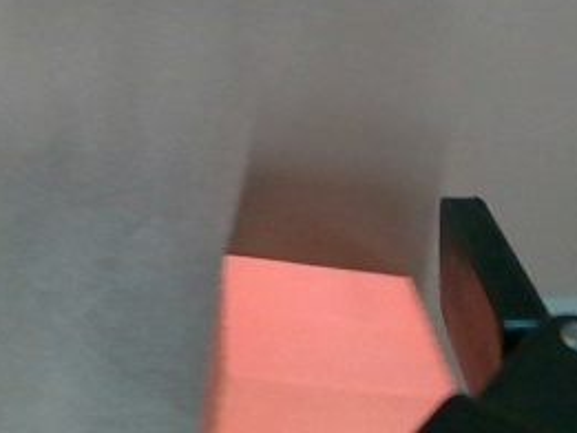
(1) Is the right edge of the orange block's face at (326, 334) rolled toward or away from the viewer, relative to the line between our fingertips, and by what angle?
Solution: 10° away from the viewer
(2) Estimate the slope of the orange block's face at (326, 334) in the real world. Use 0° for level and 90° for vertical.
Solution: 88°
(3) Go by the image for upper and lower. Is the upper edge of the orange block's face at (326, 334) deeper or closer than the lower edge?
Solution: Deeper
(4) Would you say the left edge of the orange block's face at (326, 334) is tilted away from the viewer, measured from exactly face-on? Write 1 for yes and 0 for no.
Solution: 0
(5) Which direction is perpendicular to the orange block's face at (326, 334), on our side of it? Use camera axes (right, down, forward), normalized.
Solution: x=0.18, y=-0.87, z=-0.46
